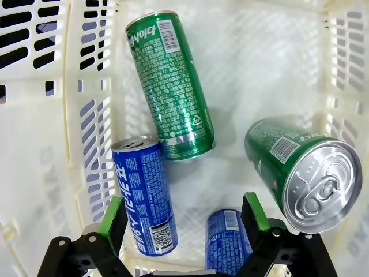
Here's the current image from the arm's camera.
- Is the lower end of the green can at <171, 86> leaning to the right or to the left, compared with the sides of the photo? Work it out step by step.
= Ends: lower <192, 159>; upper <149, 13>
Result: To the right
